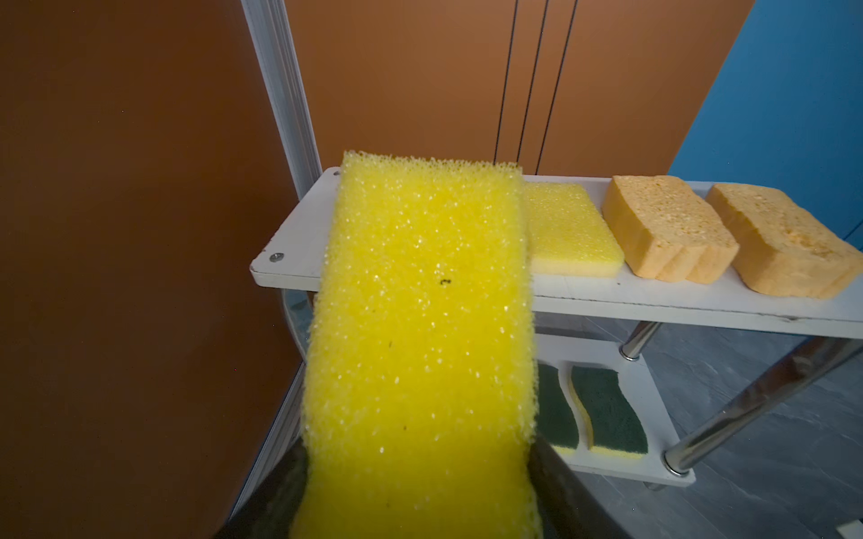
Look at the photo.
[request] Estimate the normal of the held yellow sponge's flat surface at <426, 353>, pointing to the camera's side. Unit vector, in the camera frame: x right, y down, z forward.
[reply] [0.09, -0.37, -0.93]
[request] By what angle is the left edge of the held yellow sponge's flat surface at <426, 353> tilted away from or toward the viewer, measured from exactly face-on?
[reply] 4° toward
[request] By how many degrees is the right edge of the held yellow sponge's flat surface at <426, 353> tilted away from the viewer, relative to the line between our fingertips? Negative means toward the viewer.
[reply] 3
